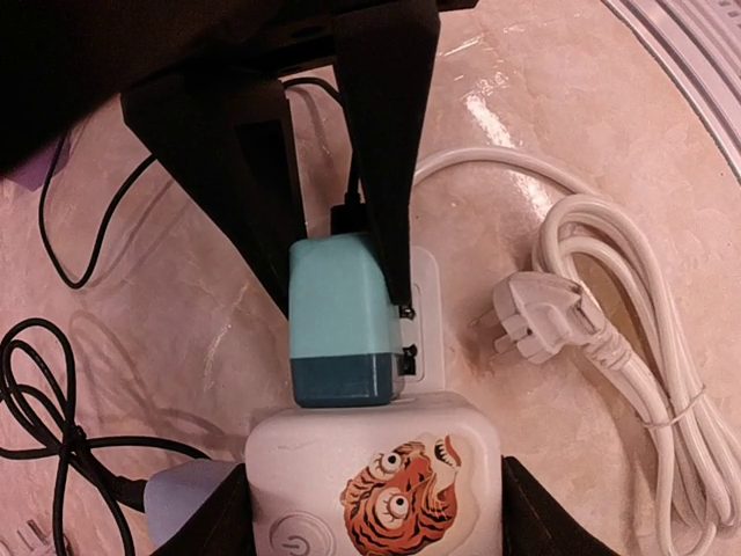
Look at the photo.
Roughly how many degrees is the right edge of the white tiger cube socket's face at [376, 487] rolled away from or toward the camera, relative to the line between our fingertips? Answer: 8 degrees toward the camera.
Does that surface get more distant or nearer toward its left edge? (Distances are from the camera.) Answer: More distant.
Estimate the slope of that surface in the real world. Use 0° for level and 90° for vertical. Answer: 1 degree.
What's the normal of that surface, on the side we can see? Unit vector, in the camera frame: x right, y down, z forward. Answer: x=-0.15, y=-0.17, z=-0.97
